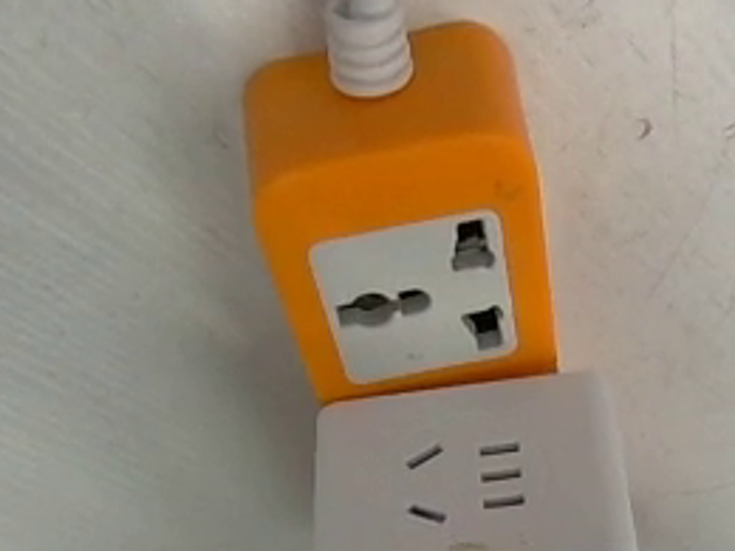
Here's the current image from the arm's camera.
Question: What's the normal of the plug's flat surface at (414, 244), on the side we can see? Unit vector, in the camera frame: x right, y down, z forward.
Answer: (0.06, 0.62, -0.78)

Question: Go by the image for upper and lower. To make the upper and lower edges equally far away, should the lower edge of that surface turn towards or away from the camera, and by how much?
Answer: turn it towards the camera by 37°

